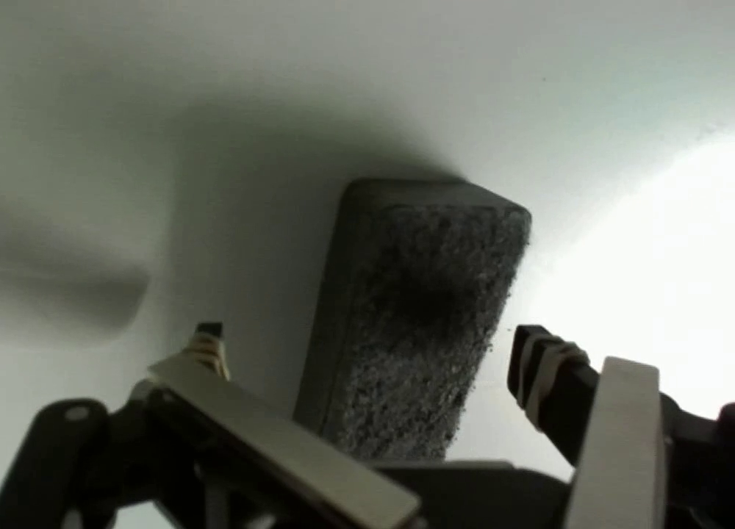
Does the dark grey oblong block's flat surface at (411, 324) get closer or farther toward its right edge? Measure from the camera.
farther
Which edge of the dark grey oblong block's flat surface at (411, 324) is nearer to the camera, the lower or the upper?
upper
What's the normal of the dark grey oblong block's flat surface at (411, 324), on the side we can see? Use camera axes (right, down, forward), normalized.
(0.41, 0.44, -0.80)
